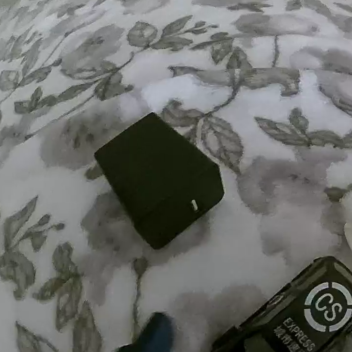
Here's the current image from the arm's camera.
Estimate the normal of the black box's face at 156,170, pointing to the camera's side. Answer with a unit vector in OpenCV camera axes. (-0.25, -0.58, -0.78)
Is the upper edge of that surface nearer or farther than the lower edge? Farther.
